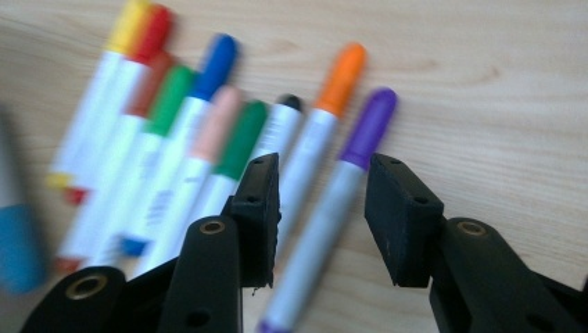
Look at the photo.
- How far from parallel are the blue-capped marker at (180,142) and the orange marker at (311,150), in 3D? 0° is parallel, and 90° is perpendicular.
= 5 deg
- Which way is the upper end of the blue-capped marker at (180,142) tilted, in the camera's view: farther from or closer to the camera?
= Farther
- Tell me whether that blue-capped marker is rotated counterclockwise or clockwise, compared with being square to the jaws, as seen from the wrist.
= CW
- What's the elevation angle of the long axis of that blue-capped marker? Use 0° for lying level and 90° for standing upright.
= 1 deg
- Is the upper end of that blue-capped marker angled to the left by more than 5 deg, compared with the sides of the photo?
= Nope
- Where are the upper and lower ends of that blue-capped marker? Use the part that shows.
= (230,36) and (128,255)
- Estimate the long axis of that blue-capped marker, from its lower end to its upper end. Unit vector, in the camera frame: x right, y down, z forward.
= [0.33, -0.91, 0.23]
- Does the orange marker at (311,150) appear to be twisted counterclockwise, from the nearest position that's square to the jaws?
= Nope
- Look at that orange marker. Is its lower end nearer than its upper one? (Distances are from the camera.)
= Yep
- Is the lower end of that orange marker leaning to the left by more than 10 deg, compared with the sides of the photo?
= Yep
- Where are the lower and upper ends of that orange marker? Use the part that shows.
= (269,254) and (355,42)
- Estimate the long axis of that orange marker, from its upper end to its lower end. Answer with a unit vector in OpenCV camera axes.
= [-0.38, 0.91, -0.17]
